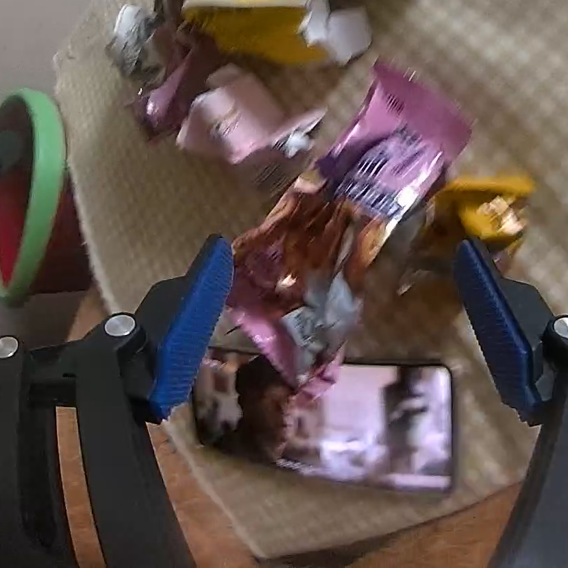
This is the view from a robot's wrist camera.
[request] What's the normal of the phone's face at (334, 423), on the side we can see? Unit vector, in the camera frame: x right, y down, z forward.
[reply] (-0.54, 0.03, -0.84)
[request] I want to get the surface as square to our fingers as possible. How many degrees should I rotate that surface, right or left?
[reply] Turn it right by 29°.
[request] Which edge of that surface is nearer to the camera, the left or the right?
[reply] The right edge.
